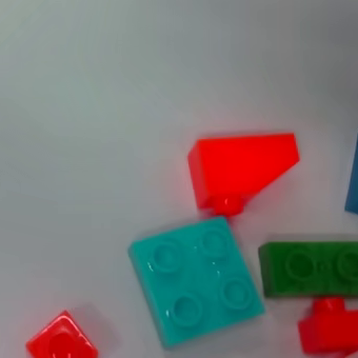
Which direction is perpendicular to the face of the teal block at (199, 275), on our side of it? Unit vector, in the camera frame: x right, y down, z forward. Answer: [0.20, -0.28, -0.94]
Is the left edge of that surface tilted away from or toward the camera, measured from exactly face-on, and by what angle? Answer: toward by 13°
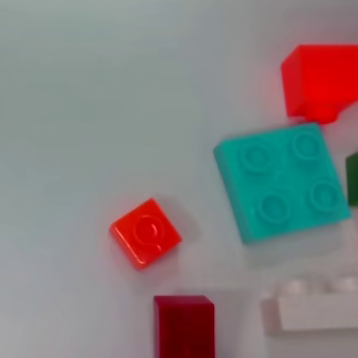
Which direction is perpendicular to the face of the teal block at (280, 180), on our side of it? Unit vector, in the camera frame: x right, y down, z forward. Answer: [0.21, -0.19, -0.96]
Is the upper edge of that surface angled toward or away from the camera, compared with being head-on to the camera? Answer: away
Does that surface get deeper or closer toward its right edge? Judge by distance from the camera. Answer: deeper
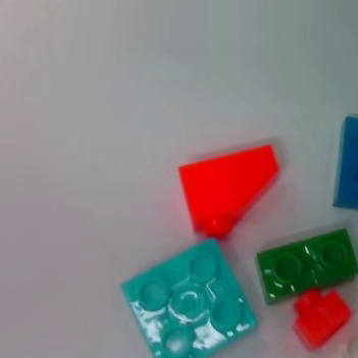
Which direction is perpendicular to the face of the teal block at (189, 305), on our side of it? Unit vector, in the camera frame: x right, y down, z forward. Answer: [-0.05, -0.28, -0.96]
